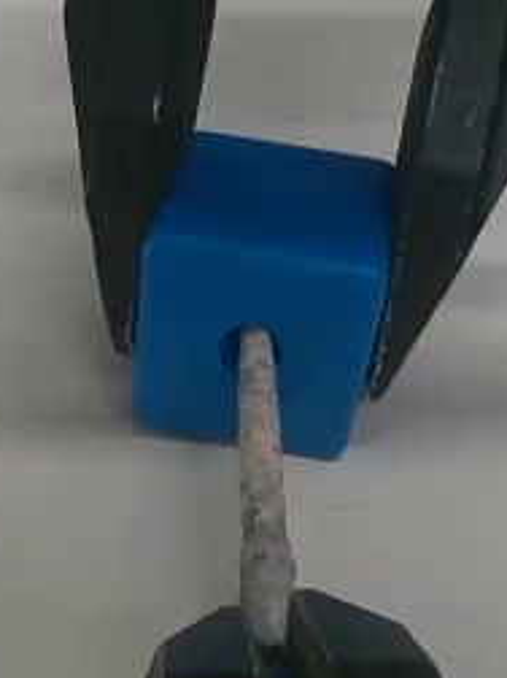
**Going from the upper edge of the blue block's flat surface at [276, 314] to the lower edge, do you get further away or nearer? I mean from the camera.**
further away

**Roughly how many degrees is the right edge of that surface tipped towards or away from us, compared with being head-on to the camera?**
towards by 7 degrees

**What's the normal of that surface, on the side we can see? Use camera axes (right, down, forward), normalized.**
(-0.13, 0.46, -0.88)

